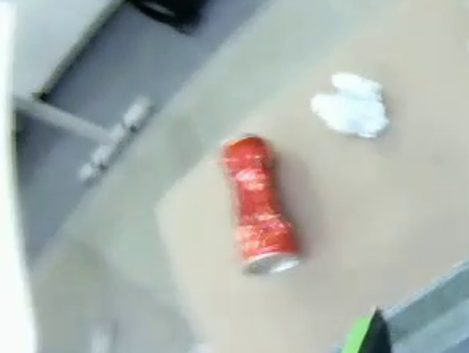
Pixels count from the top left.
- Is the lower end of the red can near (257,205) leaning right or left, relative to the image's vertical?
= right
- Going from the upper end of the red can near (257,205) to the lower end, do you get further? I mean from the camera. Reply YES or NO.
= NO
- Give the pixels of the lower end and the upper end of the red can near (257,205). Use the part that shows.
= (271,273) and (246,136)
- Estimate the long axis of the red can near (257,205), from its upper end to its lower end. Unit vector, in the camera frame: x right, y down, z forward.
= x=0.15, y=0.92, z=-0.37
